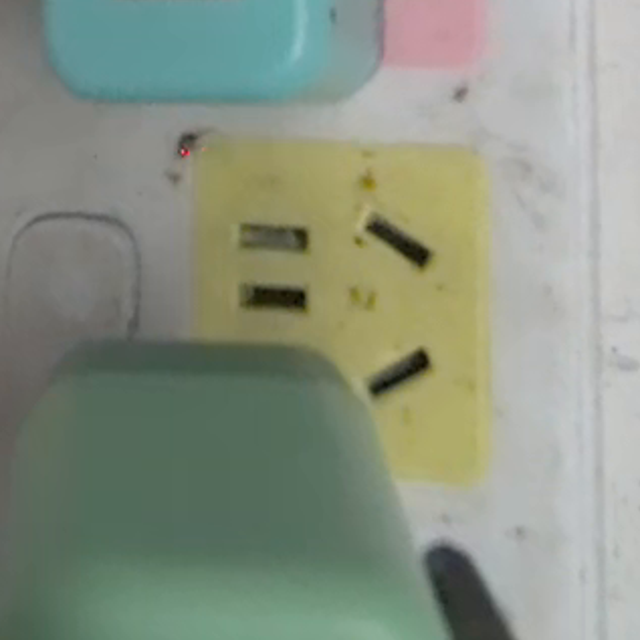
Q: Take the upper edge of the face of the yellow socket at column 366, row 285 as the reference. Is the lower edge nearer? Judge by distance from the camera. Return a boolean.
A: false
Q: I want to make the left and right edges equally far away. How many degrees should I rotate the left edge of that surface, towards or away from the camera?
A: turn it 6 degrees towards the camera
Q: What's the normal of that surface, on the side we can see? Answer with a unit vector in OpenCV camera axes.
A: [-0.14, 0.18, -0.97]
